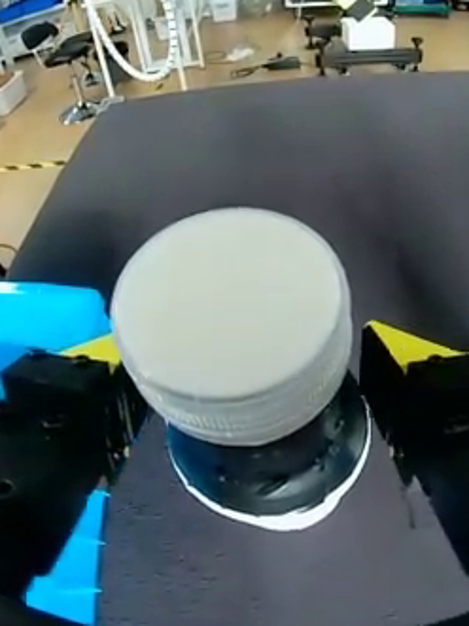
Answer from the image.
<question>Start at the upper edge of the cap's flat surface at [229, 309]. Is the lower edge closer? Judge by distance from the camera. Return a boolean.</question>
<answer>True</answer>
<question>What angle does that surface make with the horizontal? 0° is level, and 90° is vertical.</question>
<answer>9 degrees</answer>
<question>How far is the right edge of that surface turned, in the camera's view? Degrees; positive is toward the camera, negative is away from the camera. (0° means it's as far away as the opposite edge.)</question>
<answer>9</answer>
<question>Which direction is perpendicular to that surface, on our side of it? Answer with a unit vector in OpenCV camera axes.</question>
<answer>(-0.13, -0.41, -0.90)</answer>
